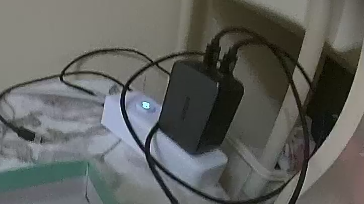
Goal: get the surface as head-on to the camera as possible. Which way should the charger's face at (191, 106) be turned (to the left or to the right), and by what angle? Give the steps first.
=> Normal (right, down, forward): (-0.59, 0.16, -0.79)
Result: turn it 36° to the right
